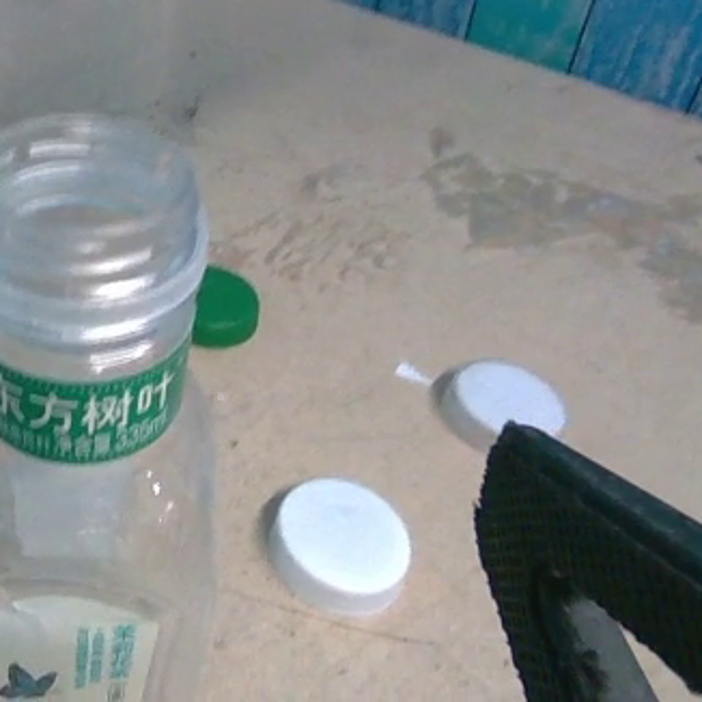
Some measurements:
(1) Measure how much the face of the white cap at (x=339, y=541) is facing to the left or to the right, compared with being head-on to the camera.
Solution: 14° right
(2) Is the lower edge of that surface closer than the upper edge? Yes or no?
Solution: Yes
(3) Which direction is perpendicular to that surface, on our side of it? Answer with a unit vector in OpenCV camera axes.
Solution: (0.19, -0.71, -0.68)
